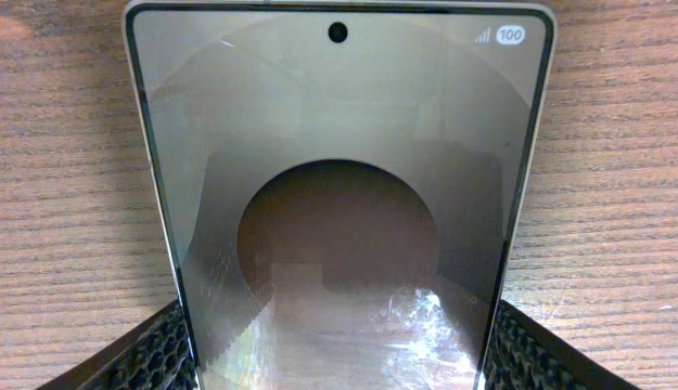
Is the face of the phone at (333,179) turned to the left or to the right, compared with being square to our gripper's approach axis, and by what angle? right by 1°
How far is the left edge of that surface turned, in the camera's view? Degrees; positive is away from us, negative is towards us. 2
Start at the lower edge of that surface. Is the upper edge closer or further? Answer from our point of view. closer
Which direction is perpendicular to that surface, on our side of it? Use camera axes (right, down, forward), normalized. x=-0.02, y=0.41, z=-0.91
